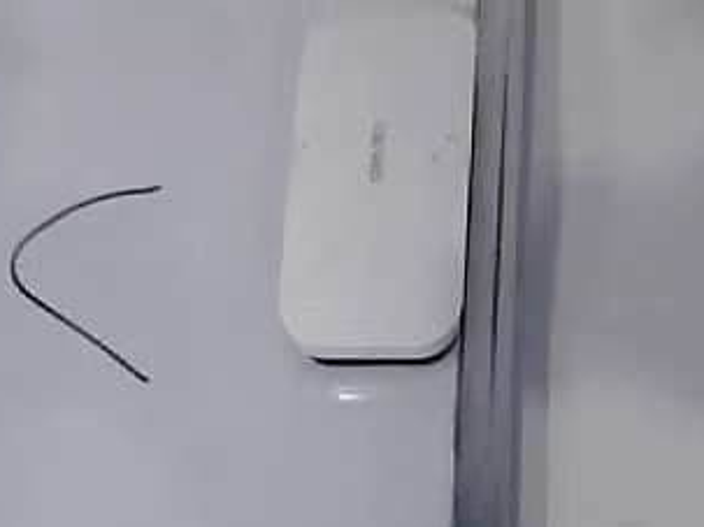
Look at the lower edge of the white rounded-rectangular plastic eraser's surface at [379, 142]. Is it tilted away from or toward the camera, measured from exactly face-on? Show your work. Normal (right, down, forward): (-0.14, -0.53, -0.83)
Result: toward
